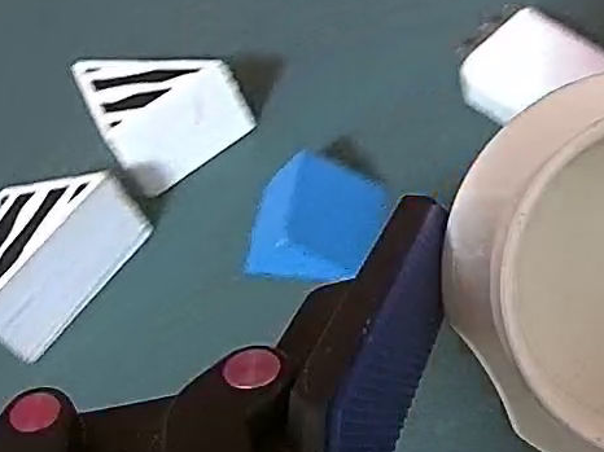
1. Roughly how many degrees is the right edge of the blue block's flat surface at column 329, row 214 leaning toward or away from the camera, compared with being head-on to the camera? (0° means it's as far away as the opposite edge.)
25° away from the camera
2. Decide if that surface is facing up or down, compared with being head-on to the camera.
Up
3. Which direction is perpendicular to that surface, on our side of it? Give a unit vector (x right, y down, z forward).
[0.36, -0.36, -0.86]
